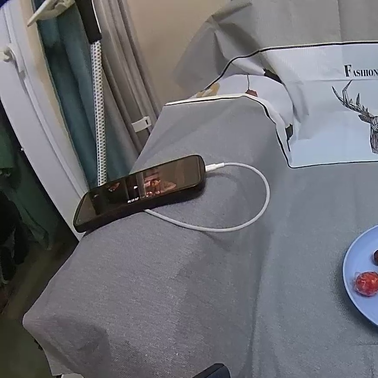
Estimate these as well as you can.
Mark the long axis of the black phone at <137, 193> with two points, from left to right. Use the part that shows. <72, 222> and <205, 169>
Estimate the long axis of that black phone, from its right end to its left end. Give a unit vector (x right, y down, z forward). x=-0.96, y=0.29, z=0.03
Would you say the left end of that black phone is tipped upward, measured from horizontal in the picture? No
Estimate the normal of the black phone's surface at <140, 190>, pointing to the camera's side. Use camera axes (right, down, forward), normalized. x=-0.26, y=-0.81, z=-0.53
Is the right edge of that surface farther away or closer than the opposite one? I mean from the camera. Closer
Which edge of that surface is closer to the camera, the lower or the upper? The lower edge
